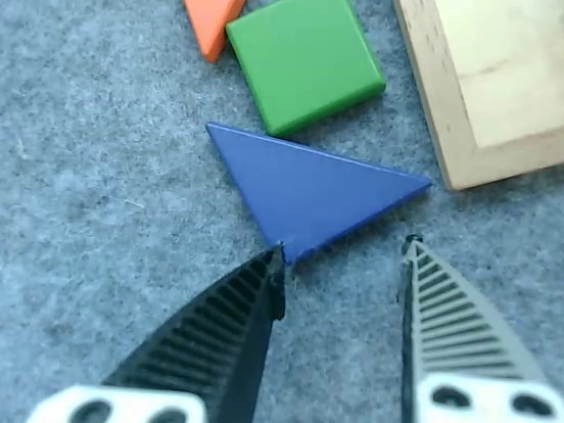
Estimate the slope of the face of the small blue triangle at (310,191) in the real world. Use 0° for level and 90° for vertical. 1°
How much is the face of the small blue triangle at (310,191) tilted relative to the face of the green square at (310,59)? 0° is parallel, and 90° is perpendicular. 1°
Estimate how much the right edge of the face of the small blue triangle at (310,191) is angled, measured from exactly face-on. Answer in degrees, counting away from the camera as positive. -5
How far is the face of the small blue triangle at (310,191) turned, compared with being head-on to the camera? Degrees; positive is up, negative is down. 4
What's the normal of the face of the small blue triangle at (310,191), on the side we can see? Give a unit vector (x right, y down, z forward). x=-0.15, y=-0.03, z=-0.99
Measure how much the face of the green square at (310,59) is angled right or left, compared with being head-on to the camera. Left by 5°
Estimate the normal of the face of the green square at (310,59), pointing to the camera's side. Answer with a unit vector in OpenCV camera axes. x=-0.14, y=-0.05, z=-0.99
